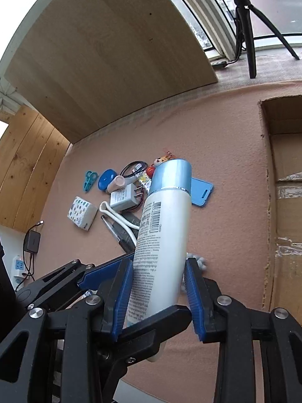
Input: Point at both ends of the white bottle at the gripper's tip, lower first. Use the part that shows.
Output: (x=147, y=329) and (x=175, y=158)
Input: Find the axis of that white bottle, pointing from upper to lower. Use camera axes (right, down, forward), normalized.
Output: [-0.18, 0.91, -0.37]
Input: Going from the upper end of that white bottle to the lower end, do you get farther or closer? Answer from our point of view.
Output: closer
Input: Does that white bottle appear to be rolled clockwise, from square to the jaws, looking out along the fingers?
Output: yes
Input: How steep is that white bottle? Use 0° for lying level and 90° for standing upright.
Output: 1°
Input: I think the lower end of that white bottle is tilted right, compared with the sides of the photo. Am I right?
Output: no
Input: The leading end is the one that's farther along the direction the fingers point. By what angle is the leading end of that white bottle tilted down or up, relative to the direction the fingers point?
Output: 57° up
